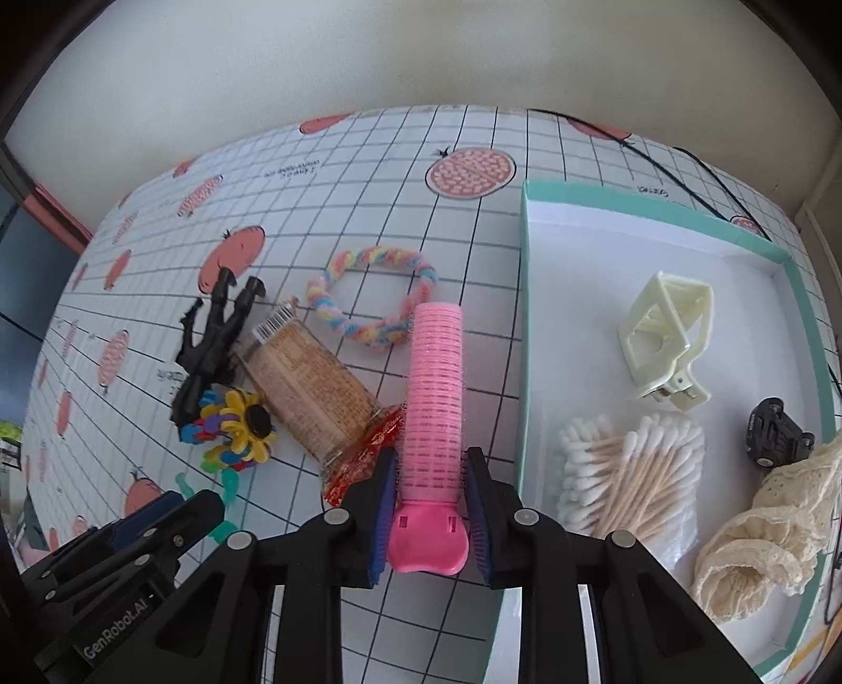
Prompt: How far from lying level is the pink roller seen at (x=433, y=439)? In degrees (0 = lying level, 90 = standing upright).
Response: 1°

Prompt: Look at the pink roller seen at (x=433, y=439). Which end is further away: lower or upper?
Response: upper

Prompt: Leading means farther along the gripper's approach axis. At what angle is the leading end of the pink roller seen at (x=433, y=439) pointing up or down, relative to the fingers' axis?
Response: up by 55°

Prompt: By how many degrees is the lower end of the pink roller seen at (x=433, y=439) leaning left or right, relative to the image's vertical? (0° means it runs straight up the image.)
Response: left by 3°

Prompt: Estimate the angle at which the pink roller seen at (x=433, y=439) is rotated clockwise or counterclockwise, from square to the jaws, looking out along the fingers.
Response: clockwise by 4°

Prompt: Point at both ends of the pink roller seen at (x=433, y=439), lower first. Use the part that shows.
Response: (x=426, y=573) and (x=440, y=303)

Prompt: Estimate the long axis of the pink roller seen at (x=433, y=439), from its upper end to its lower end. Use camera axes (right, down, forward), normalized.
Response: (-0.06, 0.90, -0.42)

